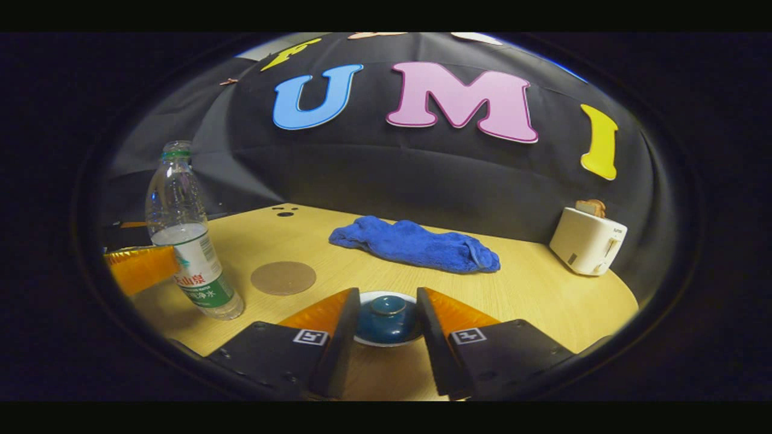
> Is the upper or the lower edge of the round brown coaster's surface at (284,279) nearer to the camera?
The lower edge.
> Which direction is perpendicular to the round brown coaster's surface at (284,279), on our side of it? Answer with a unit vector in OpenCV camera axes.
x=0.09, y=-0.96, z=-0.28
